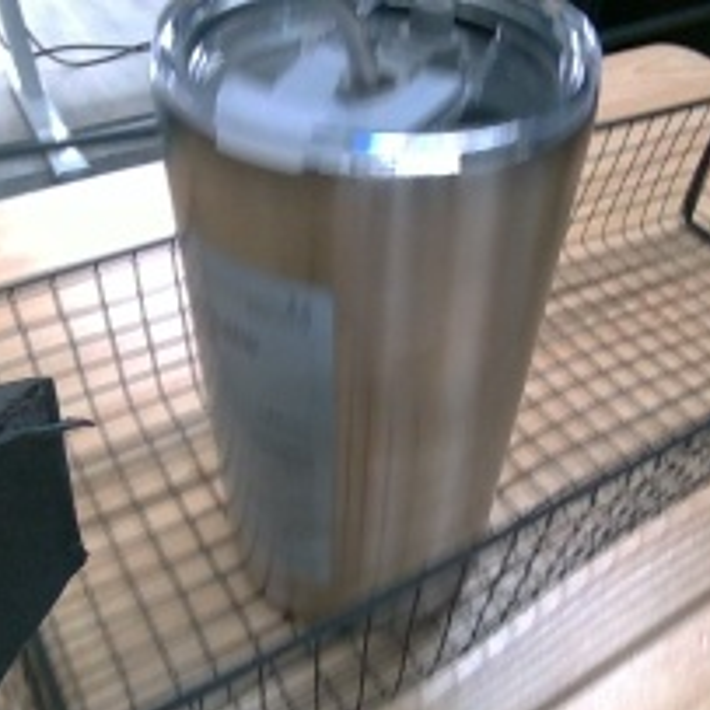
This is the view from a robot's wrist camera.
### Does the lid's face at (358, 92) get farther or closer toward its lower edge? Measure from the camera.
Closer

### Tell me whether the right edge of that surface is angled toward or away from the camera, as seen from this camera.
Away

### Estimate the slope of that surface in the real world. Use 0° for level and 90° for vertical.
4 degrees

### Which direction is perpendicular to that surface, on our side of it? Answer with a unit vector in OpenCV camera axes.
x=0.09, y=-0.75, z=-0.65

